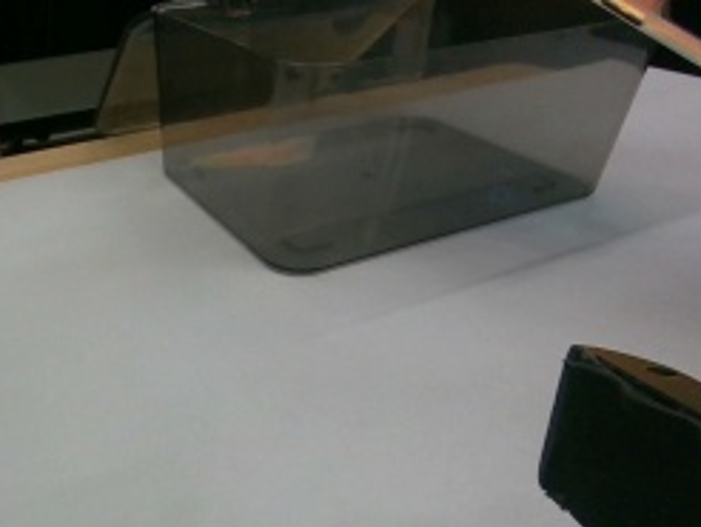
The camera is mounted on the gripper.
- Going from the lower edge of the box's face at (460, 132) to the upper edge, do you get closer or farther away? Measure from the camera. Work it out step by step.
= Normal (right, down, forward): x=0.59, y=0.48, z=-0.65
Result: Closer
